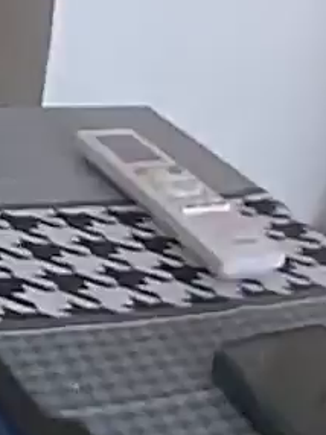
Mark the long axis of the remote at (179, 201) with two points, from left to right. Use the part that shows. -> (81, 125) and (274, 278)
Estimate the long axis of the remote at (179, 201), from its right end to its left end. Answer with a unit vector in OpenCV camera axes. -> (-0.56, -0.43, 0.71)
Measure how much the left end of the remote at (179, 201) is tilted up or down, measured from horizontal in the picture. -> Up by 39°.
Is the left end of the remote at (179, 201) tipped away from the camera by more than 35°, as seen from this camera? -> Yes.
